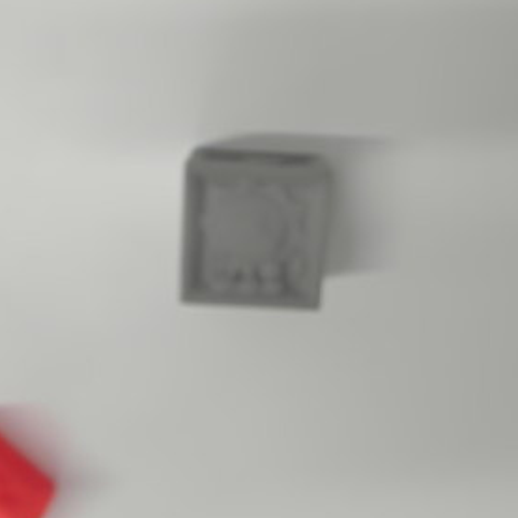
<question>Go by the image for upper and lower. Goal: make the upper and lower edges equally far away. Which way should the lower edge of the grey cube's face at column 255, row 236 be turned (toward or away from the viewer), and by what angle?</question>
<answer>turn it toward the viewer by 8°</answer>
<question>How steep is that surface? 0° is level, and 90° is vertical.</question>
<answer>2°</answer>
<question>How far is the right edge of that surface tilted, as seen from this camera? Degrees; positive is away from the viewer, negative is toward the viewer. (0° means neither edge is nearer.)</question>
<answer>0</answer>
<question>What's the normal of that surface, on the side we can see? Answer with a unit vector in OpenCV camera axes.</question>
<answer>[0.01, 0.16, -0.99]</answer>
